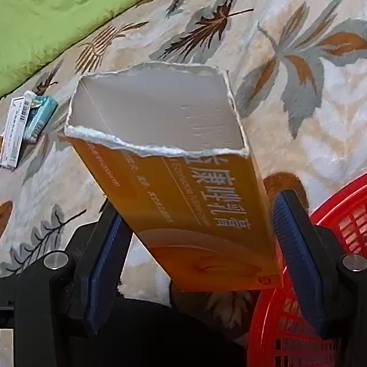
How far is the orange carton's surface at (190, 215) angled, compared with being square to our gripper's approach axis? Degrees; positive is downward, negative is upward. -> 24
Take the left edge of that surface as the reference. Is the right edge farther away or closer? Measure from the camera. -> closer
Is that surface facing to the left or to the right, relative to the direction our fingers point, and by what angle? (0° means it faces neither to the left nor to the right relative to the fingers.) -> left by 5°
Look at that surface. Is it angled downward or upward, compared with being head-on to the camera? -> down
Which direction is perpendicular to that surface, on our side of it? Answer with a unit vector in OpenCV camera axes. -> x=-0.12, y=0.78, z=-0.62
